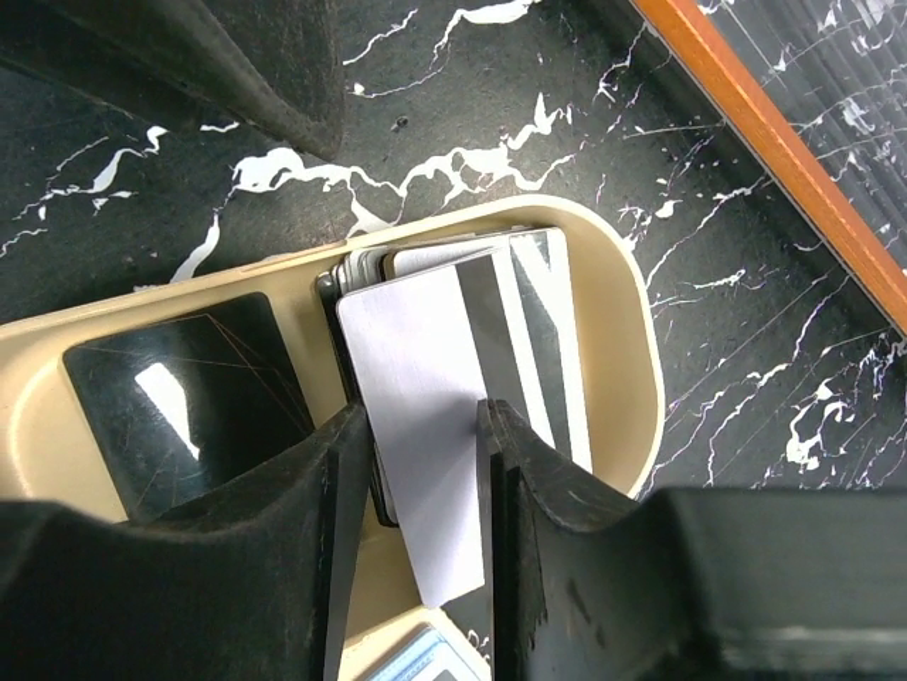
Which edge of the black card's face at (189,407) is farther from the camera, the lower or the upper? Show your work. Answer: Normal (right, down, forward): [0.32, 0.10, -0.94]
Result: The lower edge.
